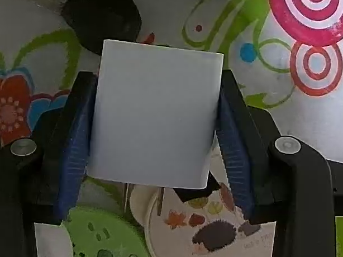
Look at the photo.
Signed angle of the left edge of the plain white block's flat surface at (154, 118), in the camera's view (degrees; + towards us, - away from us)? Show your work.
Normal (right, down, forward): [-0.02, 0.12, -0.99]
Result: -4
